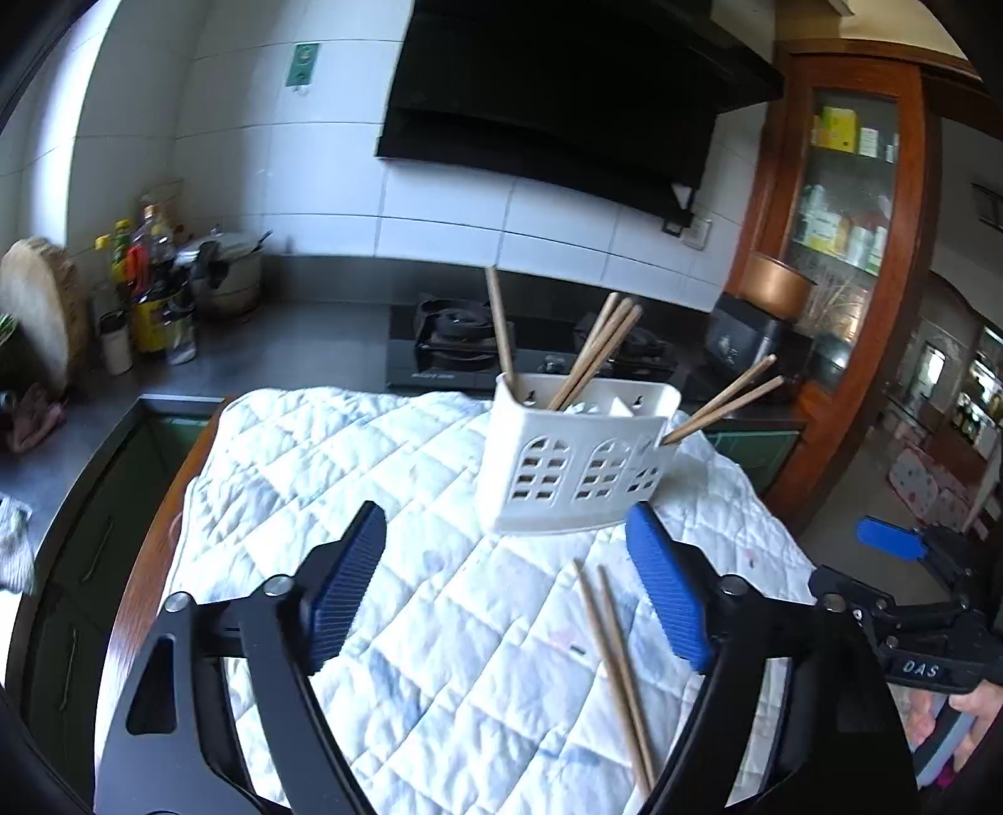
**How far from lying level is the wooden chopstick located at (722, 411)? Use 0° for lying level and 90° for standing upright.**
49 deg.

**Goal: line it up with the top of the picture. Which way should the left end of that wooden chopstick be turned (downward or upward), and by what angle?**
Turn it 28 deg upward.

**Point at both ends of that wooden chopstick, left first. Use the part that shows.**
(659, 443) and (784, 378)

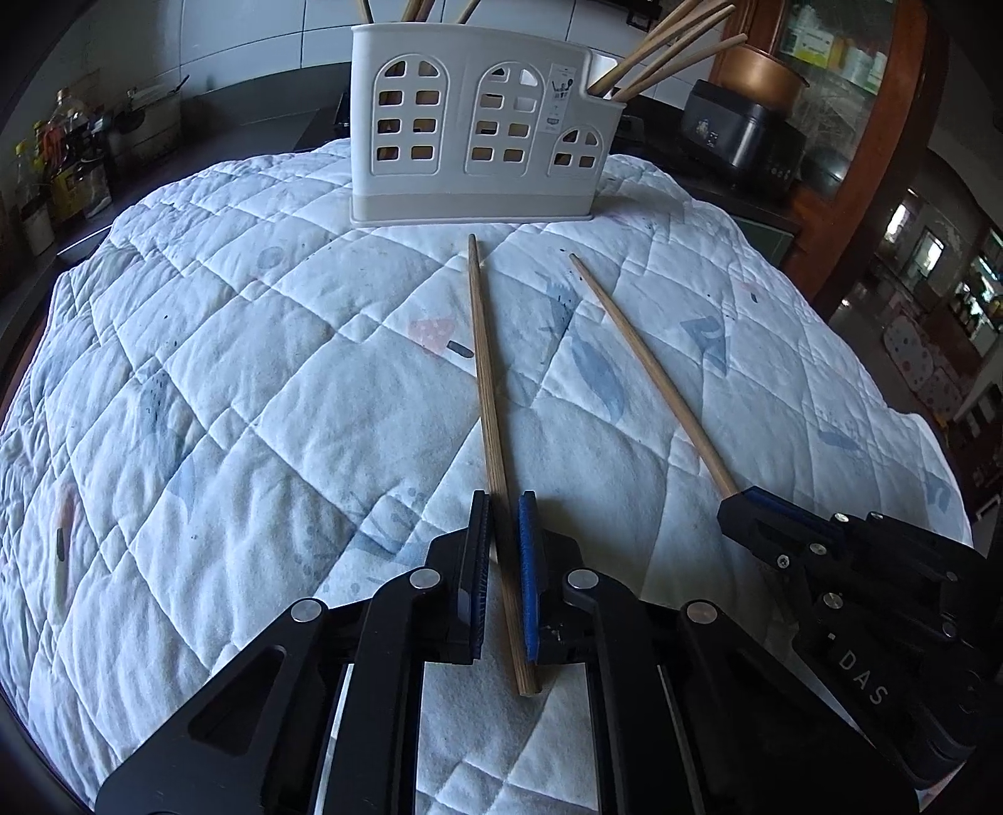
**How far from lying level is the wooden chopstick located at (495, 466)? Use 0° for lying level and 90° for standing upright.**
0 deg.

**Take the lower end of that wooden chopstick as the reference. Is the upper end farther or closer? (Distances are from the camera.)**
Farther.

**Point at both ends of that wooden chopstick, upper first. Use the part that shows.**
(470, 234) and (525, 695)

